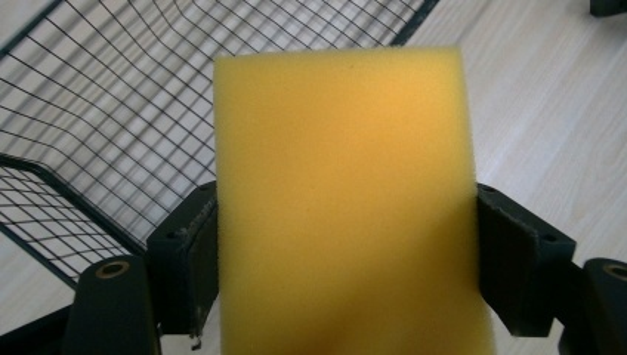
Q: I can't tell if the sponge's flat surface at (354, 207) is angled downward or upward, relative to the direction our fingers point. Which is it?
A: Up
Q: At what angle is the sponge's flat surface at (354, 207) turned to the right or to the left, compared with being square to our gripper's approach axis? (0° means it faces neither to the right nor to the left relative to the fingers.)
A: 3 degrees right
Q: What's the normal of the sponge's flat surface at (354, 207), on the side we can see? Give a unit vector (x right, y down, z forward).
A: [0.04, -0.06, -1.00]
